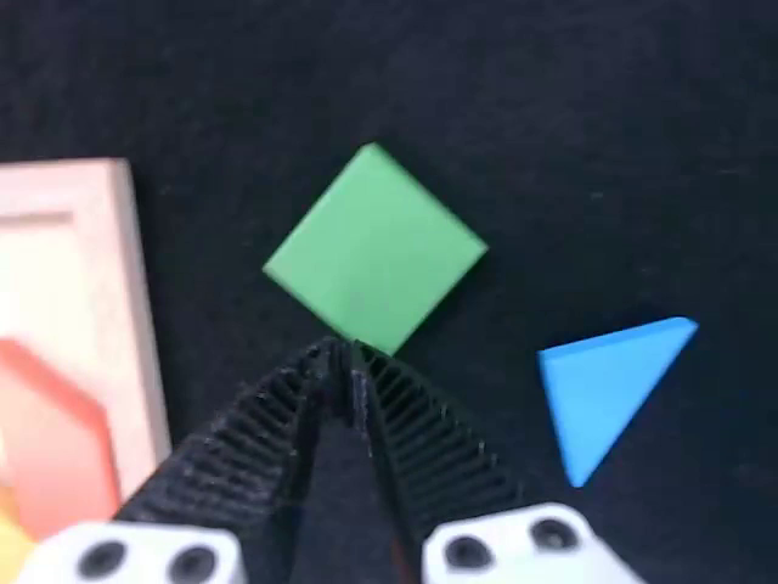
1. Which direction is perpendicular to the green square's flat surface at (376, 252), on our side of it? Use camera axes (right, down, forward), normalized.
[0.01, 0.19, -0.98]
